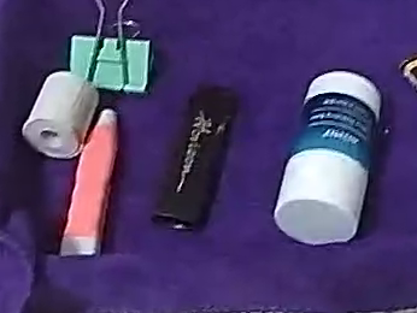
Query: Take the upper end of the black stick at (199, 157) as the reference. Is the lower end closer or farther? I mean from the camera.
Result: Closer.
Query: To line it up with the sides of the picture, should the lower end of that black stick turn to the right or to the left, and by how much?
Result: Turn it right by 16°.
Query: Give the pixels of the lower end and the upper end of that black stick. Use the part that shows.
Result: (178, 229) and (219, 86)
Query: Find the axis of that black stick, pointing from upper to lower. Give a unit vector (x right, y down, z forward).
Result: x=-0.22, y=0.80, z=-0.56
